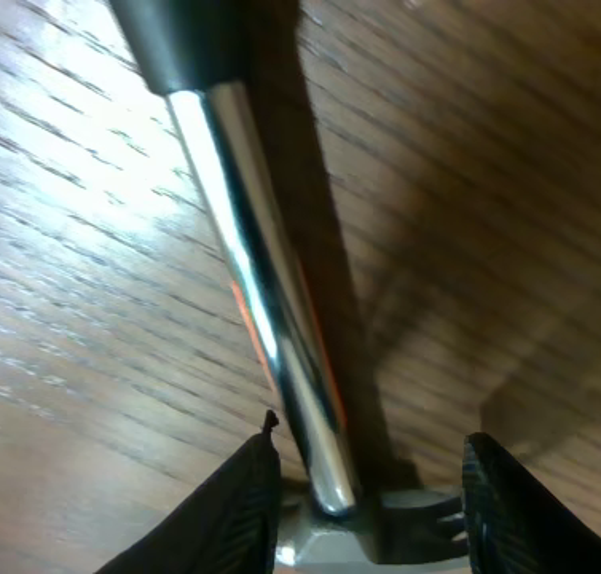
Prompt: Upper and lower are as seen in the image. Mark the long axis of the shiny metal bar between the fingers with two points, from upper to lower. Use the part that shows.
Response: x=201, y=86 and x=347, y=513

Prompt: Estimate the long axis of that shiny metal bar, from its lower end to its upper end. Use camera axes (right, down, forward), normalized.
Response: [-0.25, -0.83, -0.49]

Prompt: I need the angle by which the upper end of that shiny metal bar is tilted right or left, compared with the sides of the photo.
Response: 19 degrees left.

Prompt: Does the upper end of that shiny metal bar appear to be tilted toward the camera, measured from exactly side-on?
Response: Yes.

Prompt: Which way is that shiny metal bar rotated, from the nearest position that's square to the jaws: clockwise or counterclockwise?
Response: Counterclockwise.

